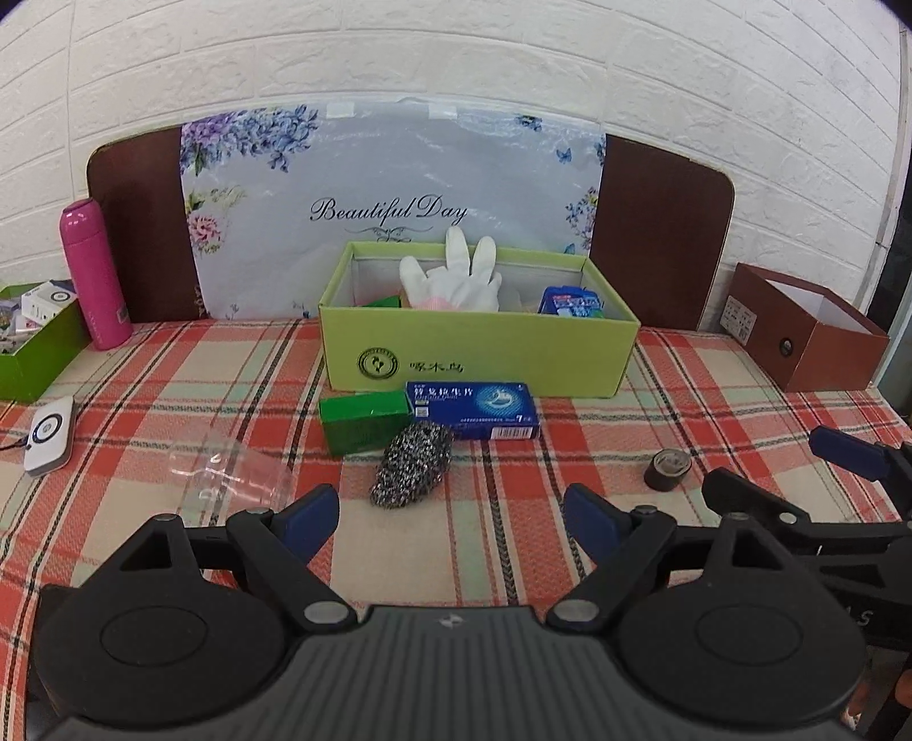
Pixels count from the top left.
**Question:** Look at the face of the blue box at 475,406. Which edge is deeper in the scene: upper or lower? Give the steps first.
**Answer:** Normal (right, down, forward): [0.08, -0.80, -0.60]
Result: upper

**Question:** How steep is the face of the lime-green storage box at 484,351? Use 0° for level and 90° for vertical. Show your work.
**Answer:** Normal (right, down, forward): [0.05, 0.62, -0.78]
Up: [0.08, -0.80, -0.60]
Result: 89°

